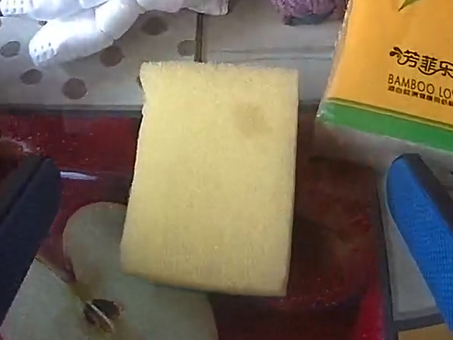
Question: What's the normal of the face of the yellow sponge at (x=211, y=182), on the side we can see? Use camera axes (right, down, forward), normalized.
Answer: x=-0.11, y=-0.26, z=-0.96

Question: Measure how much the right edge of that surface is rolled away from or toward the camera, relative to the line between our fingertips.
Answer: toward by 7 degrees

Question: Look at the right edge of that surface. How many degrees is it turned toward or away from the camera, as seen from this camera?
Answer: toward by 9 degrees

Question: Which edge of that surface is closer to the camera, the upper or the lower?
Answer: lower

